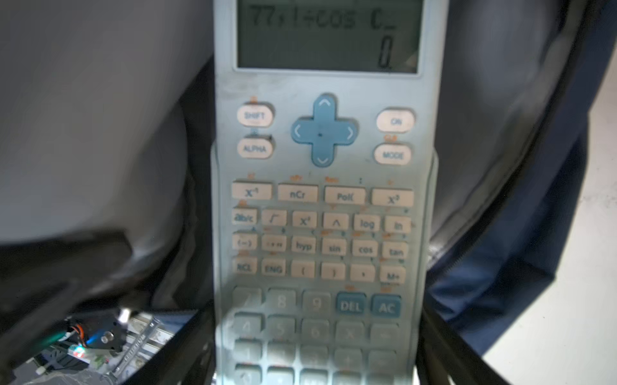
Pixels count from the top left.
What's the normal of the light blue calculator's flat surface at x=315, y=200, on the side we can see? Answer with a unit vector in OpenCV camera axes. (-0.09, 0.15, -0.98)
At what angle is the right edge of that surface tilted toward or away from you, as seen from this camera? toward by 3°
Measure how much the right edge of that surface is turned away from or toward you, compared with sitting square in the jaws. toward by 4°
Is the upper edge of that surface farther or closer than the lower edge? closer
